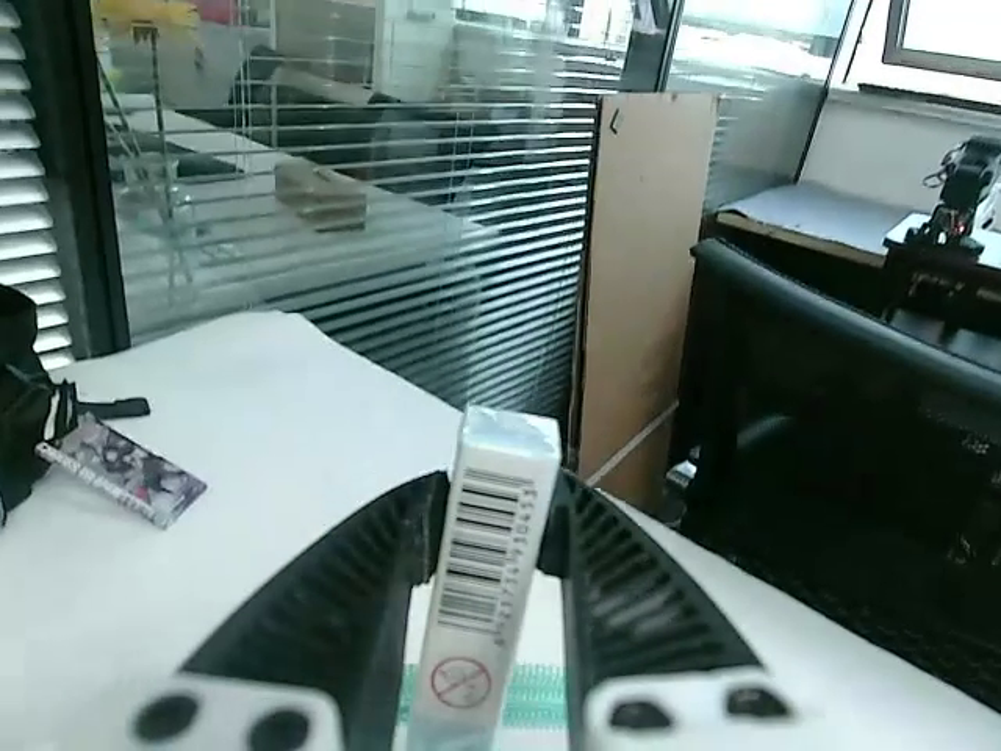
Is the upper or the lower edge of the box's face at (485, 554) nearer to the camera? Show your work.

Normal (right, down, forward): x=-0.07, y=0.32, z=-0.95
Result: the upper edge

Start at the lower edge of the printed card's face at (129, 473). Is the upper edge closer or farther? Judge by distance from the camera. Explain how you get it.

Normal (right, down, forward): x=0.48, y=-0.72, z=-0.51
Result: farther

